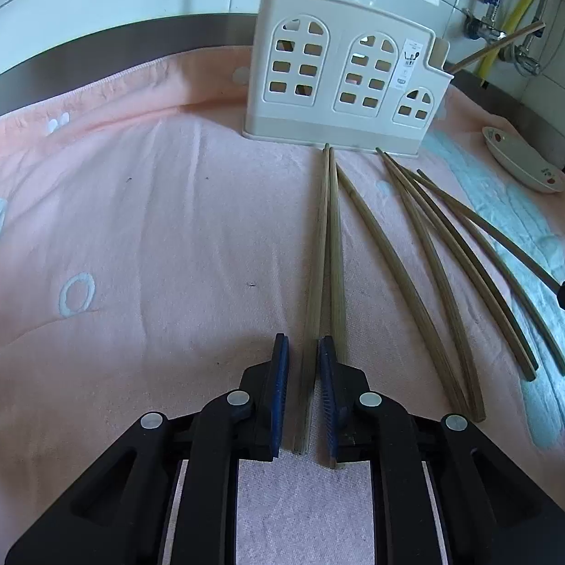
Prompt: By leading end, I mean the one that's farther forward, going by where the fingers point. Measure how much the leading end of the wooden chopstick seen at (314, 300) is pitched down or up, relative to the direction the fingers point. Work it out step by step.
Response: Ends: upper (327, 144); lower (298, 454)
Axis, lower to upper (right, down, forward): (0.14, -0.82, 0.56)
Fingers: (0.06, -0.29, 0.95)
Result: 38 deg up

